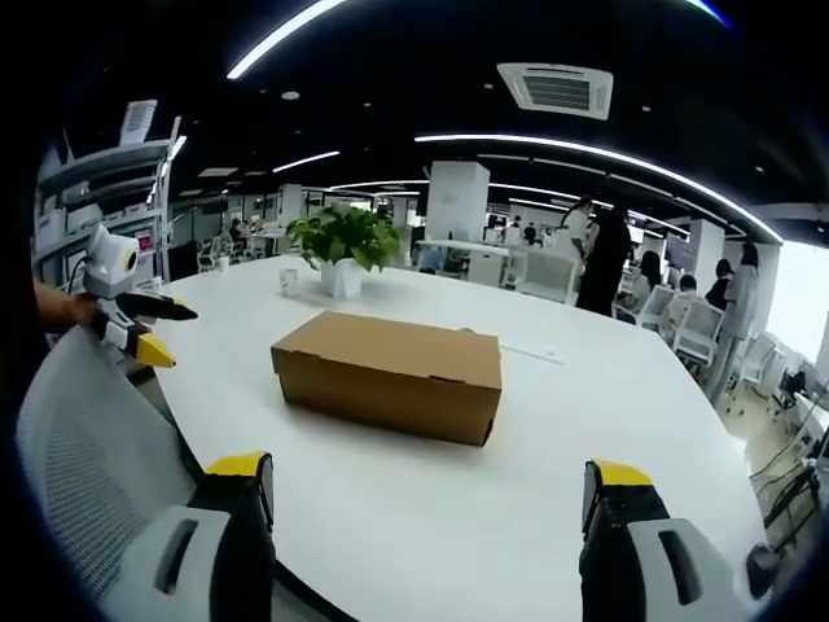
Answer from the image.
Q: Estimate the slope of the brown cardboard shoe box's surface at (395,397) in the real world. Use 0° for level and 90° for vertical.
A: 89°
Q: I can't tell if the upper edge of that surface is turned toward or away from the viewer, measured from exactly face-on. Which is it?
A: Toward the viewer
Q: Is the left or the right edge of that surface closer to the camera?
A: The right edge
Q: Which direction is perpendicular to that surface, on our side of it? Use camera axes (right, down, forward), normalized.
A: x=-0.24, y=0.31, z=-0.92
